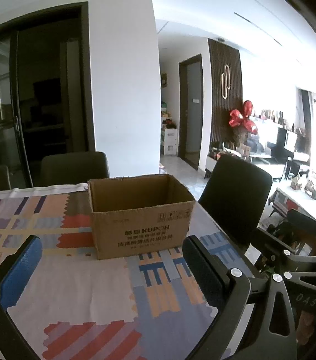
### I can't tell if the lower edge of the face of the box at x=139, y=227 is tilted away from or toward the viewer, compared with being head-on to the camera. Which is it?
Away.

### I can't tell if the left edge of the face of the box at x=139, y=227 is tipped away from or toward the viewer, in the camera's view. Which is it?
Toward.

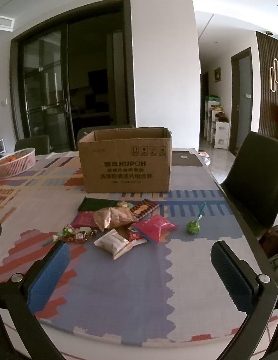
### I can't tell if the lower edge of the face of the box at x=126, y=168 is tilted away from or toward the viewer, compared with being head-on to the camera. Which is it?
Away.

